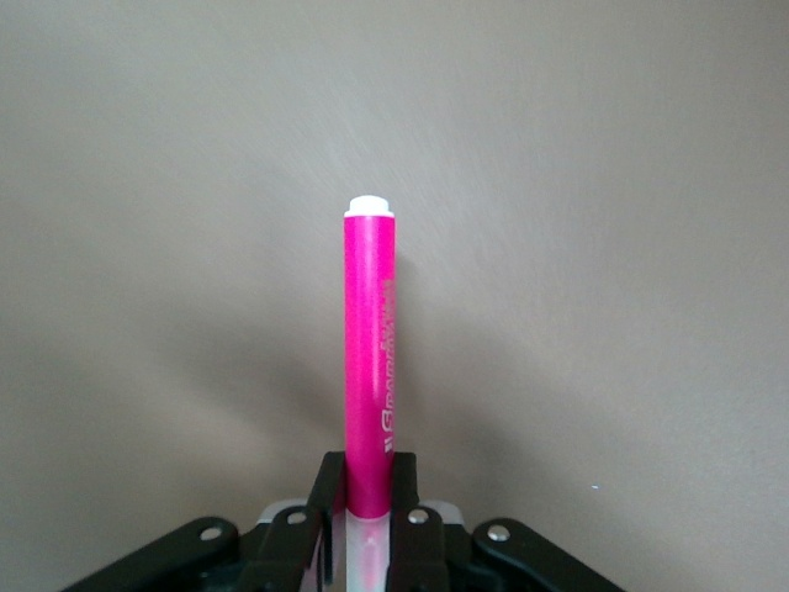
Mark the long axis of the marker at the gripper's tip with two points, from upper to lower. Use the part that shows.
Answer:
(372, 196) and (366, 590)
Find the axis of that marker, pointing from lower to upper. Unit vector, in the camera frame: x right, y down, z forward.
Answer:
(0.02, -0.99, -0.10)
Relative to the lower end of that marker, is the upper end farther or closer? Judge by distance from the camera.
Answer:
Closer
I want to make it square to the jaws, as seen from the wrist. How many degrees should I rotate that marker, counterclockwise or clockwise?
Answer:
Turn it 2 degrees CCW
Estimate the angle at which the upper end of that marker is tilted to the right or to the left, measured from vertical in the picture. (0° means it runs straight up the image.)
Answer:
1 degree right
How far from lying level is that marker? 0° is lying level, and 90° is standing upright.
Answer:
5 degrees
